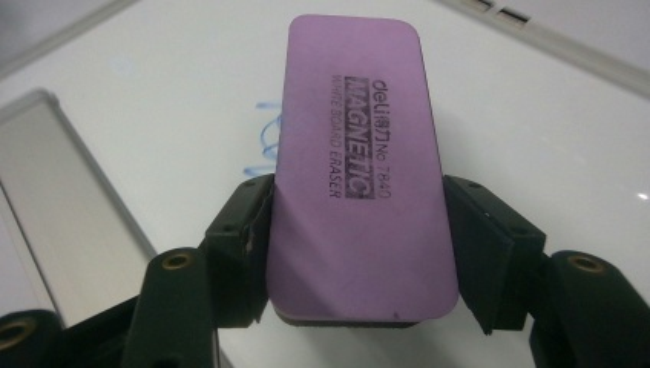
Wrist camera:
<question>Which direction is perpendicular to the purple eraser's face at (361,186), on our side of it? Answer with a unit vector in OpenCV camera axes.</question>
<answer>x=0.01, y=-0.42, z=-0.91</answer>
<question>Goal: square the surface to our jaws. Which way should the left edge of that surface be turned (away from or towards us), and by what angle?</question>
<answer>0 degrees</answer>
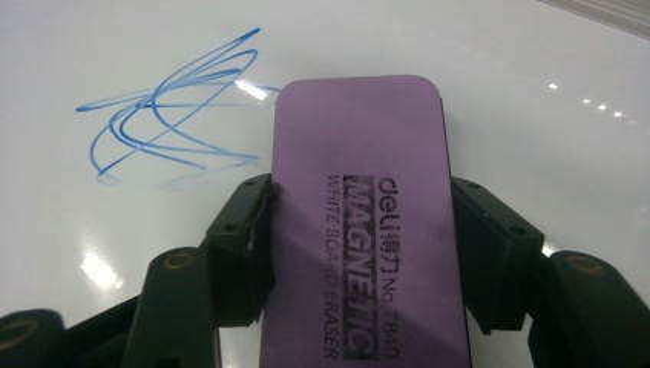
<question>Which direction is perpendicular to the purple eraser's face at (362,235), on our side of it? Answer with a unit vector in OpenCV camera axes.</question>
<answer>x=-0.10, y=-0.30, z=-0.95</answer>
